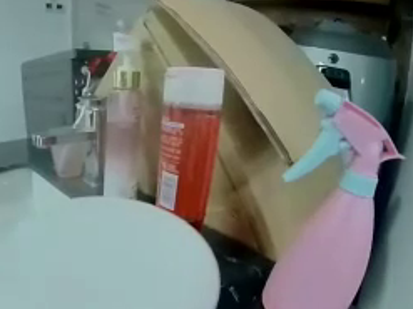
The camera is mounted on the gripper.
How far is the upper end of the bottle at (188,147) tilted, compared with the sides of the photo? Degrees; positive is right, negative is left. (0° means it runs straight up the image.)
6
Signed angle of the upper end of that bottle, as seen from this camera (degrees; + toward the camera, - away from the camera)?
12
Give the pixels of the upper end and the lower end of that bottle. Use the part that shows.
(194,68) and (178,224)
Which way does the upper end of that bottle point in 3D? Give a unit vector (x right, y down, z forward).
x=0.12, y=-0.97, z=-0.21
